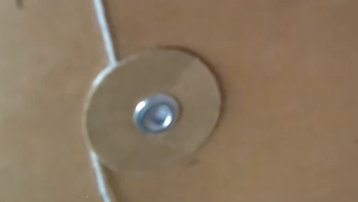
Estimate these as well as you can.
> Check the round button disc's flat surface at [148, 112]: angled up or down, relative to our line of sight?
Down.
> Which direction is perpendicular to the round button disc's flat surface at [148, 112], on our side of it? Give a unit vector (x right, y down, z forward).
(0.03, 0.40, -0.92)
